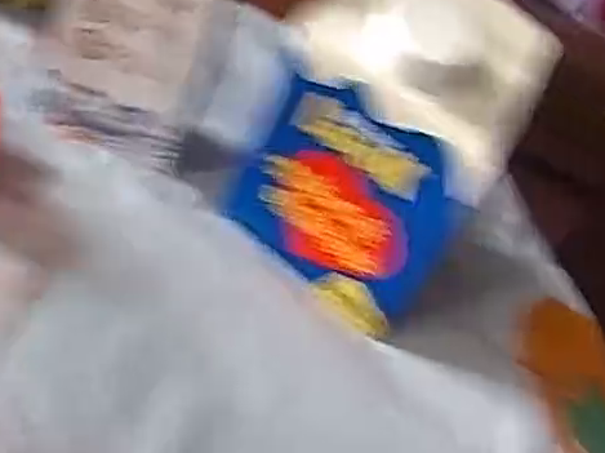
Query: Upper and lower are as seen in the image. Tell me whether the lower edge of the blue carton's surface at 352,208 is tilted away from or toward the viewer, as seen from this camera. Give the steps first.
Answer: Normal (right, down, forward): [-0.36, 0.34, -0.87]
Result: Away
